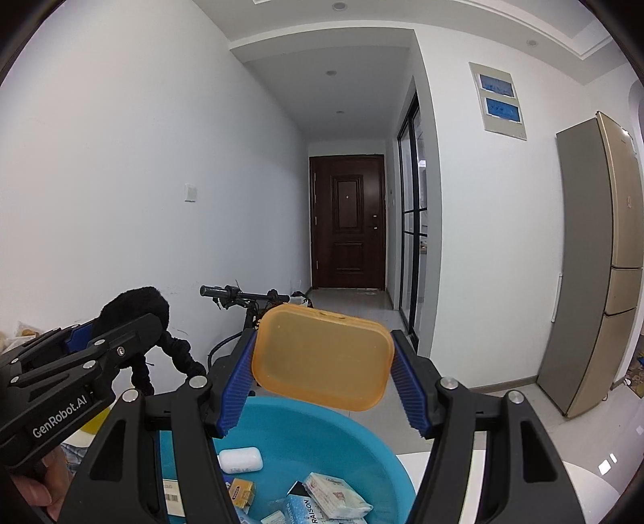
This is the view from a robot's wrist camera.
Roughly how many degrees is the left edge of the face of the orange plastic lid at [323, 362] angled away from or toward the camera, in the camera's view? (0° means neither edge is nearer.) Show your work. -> Normal (right, down, forward): (-0.12, -0.22, -0.97)
Result: away by 6°
